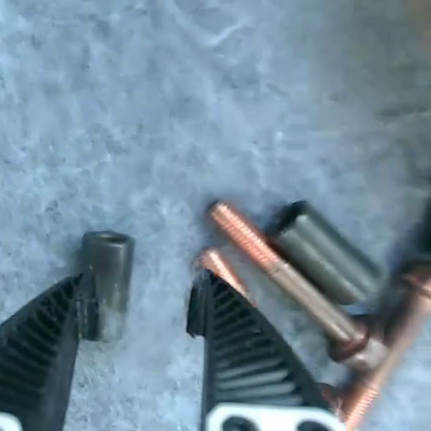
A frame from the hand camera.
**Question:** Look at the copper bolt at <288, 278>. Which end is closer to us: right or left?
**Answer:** The left end.

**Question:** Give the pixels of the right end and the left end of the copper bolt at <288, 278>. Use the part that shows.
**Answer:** <377, 364> and <213, 206>

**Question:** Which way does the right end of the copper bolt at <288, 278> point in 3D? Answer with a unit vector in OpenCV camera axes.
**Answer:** (0.70, 0.69, 0.16)

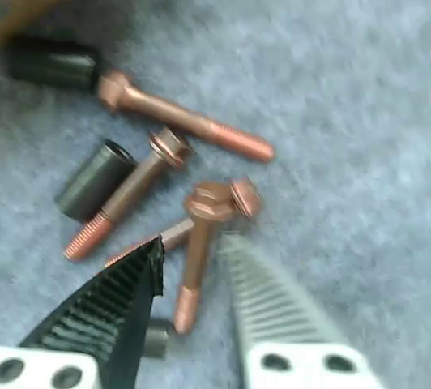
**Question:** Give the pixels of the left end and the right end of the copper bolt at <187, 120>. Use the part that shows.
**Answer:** <98, 84> and <273, 155>

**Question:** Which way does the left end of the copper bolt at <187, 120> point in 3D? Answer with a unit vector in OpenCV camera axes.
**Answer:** (-0.91, -0.36, -0.20)

